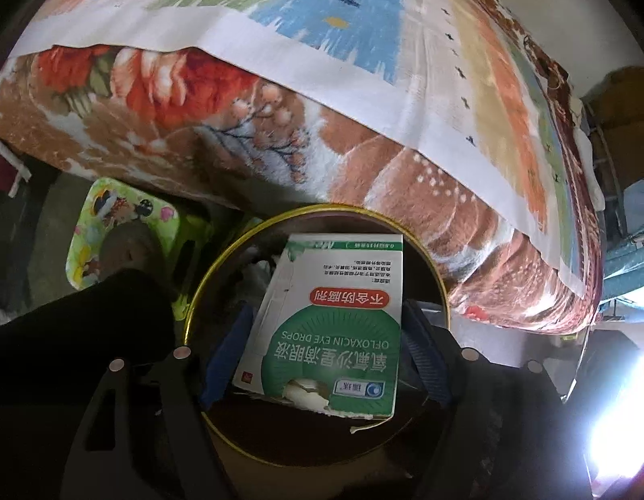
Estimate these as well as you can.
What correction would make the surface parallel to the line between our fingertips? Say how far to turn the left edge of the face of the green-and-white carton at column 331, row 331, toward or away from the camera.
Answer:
turn it 10 deg toward the camera
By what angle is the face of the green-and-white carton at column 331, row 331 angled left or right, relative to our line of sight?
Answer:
9 deg left
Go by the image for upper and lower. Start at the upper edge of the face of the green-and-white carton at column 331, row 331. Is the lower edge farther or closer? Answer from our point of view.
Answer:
closer
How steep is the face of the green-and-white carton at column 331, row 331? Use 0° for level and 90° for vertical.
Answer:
46 deg
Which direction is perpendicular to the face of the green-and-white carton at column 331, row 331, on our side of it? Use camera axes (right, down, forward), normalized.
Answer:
[-0.18, -0.62, -0.77]
